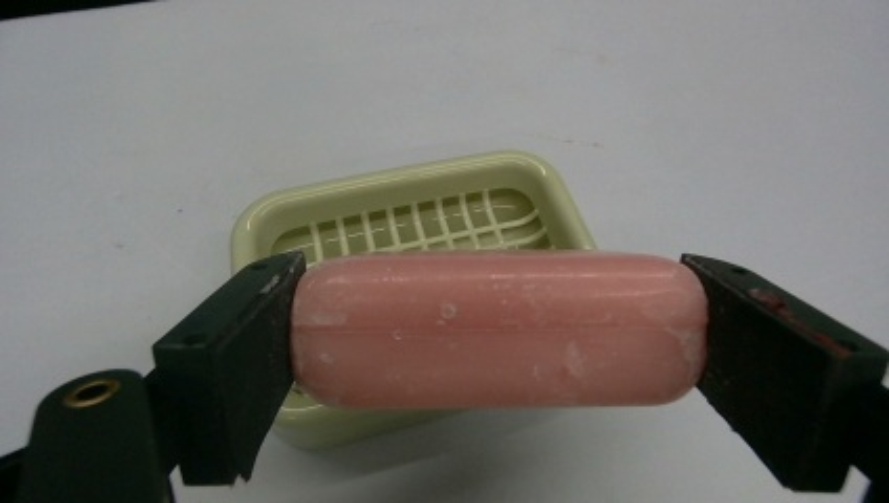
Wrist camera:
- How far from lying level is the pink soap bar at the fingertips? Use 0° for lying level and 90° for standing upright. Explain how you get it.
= Ends: right (709, 343); left (292, 347)
Axis, left to right (right, down, forward): [1.00, -0.01, 0.00]
Up: [0.04, -0.52, -0.86]
Result: 3 degrees
